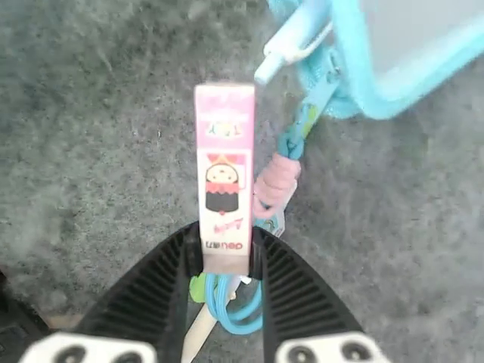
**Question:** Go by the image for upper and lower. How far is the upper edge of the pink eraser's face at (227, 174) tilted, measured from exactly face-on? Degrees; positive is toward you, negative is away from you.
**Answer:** 27

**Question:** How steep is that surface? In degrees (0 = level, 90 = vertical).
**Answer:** 20°.

